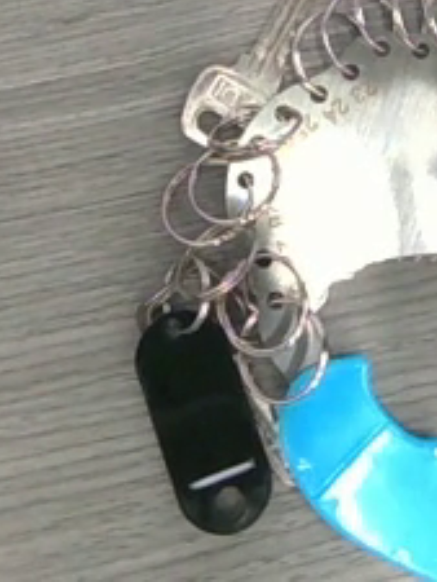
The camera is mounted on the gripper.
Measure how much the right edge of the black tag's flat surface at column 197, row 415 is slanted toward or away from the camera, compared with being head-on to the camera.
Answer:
Toward by 1 degree.
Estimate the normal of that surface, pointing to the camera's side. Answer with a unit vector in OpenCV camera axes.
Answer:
x=0.00, y=-0.06, z=-1.00
